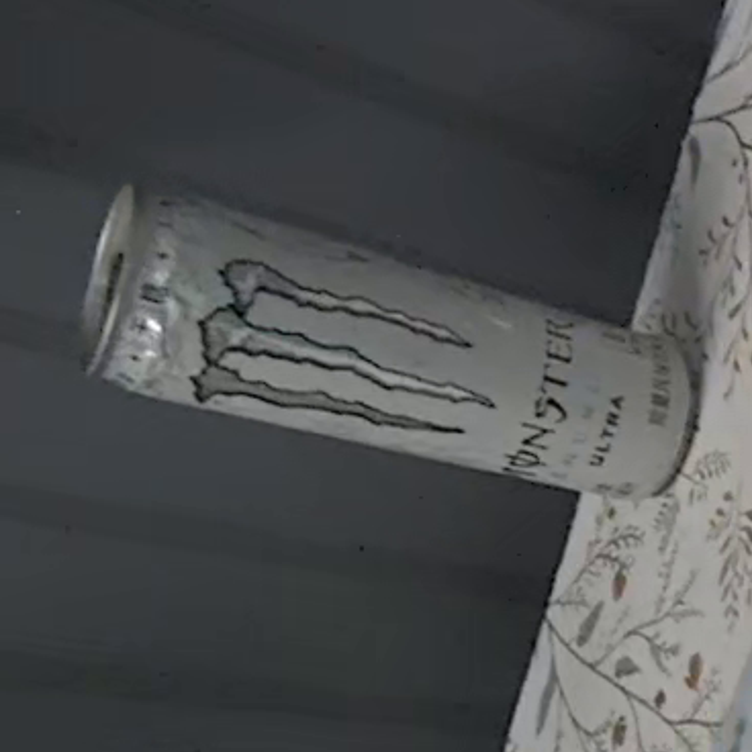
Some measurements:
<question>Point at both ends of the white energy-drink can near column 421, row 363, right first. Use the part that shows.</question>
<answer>column 687, row 439 and column 91, row 270</answer>
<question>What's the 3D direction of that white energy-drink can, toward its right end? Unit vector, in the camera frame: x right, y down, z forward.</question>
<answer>(0.95, 0.26, 0.20)</answer>
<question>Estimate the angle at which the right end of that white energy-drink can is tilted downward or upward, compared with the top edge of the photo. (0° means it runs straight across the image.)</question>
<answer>16 degrees downward</answer>
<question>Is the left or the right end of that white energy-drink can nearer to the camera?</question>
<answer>the left end</answer>
